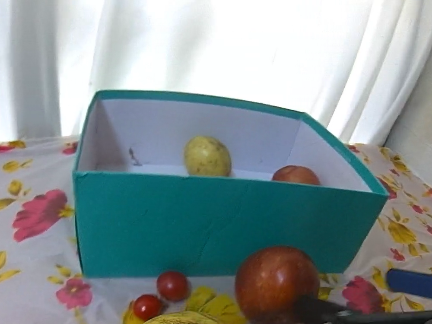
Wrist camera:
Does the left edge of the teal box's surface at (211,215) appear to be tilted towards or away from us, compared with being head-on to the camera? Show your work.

Normal (right, down, forward): x=0.22, y=0.50, z=-0.84
Result: towards us

